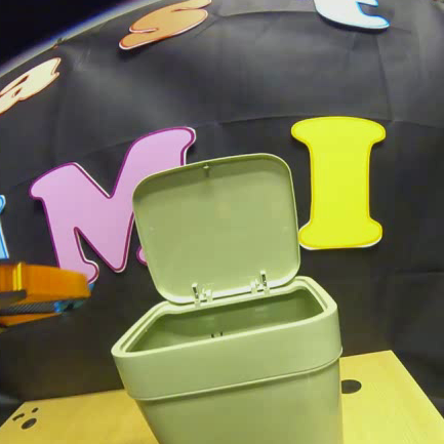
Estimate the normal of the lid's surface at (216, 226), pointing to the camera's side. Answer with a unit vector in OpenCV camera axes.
x=-0.06, y=0.11, z=-0.99
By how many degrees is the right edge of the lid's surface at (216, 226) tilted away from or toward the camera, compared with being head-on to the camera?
4 deg toward the camera
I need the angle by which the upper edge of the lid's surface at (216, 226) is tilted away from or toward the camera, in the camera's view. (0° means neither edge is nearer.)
7 deg toward the camera
